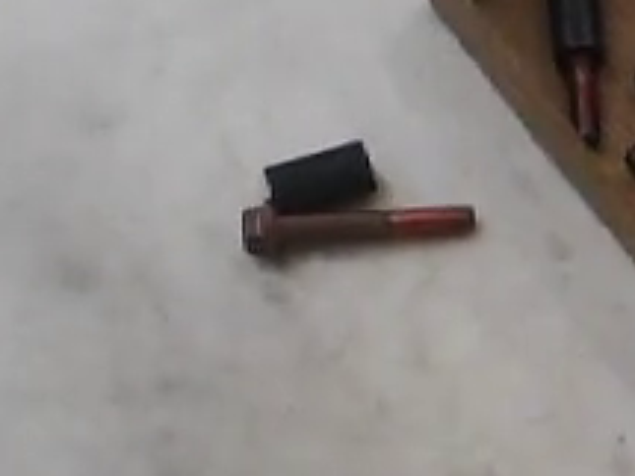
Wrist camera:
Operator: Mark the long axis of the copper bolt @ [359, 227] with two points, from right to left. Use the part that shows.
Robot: [474, 219] and [242, 235]
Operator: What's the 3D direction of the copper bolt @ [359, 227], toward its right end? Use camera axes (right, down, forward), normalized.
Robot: (1.00, -0.08, -0.04)
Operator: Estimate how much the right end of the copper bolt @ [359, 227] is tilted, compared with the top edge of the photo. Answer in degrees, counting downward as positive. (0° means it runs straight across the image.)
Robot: -4
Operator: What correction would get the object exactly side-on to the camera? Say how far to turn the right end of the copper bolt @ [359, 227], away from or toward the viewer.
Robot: Turn it away from the viewer by 1°.
